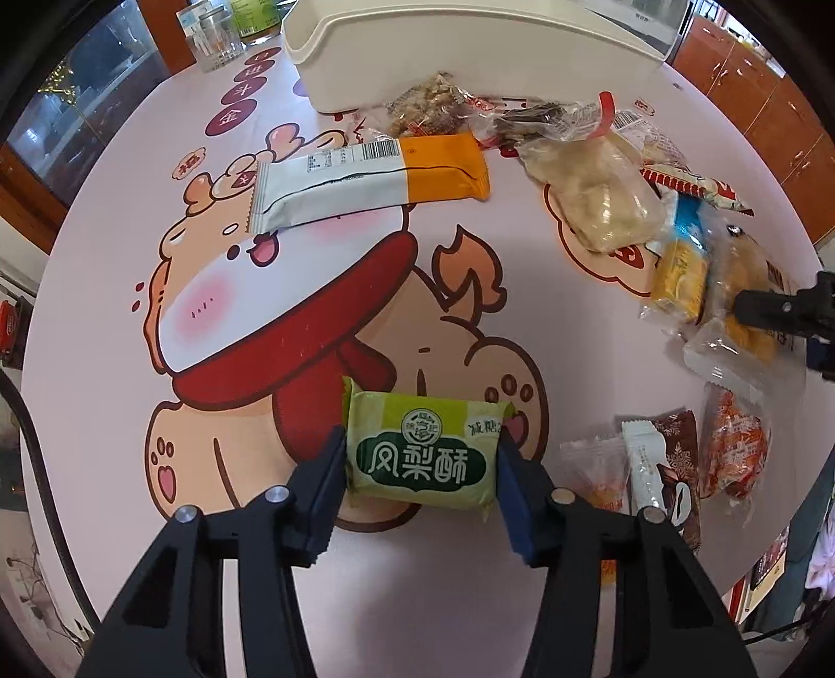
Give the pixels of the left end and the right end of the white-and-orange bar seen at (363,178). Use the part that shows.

(242,208) and (488,166)

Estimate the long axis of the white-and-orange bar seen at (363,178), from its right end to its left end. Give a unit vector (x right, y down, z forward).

[-0.99, 0.16, -0.06]

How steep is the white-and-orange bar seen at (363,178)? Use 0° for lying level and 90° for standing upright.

1°

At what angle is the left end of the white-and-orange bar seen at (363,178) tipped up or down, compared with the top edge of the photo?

down by 10°

